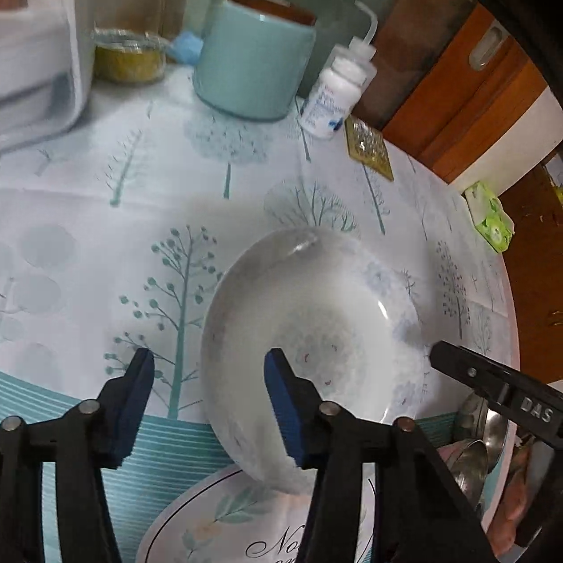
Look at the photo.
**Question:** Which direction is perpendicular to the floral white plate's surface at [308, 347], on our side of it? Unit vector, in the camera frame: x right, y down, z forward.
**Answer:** [0.43, -0.35, -0.83]

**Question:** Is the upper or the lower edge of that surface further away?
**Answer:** Upper

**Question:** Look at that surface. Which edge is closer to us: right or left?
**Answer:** Left

